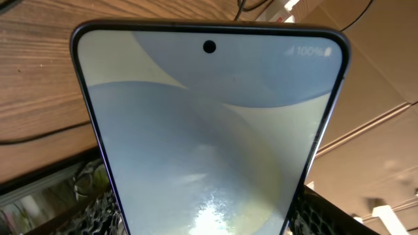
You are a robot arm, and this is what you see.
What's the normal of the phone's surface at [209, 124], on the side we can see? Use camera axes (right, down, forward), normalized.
(-0.02, 0.47, -0.88)
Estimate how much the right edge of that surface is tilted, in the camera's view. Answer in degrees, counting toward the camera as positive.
1
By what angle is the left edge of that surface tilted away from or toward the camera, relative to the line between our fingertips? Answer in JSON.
{"direction": "away", "degrees": 1}
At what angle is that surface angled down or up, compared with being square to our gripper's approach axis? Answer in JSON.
{"direction": "down", "degrees": 2}
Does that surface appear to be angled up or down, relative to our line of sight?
Down
